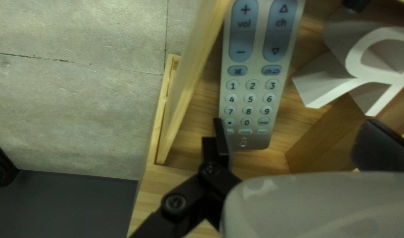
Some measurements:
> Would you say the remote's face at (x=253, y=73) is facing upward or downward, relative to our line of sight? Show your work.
Normal (right, down, forward): [0.00, 0.64, -0.77]
Result: downward
